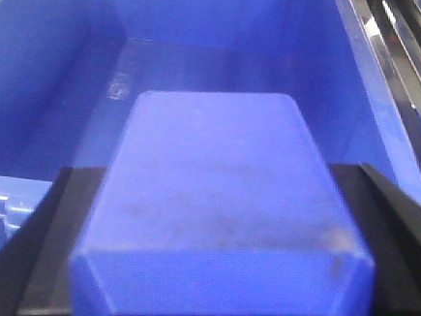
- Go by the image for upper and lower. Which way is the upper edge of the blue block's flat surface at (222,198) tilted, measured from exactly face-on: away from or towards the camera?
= Away
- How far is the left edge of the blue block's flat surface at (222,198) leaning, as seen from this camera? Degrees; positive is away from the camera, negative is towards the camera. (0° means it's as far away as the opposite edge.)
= -3
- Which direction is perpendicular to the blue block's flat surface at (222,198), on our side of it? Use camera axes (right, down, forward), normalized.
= x=0.02, y=-0.84, z=-0.54
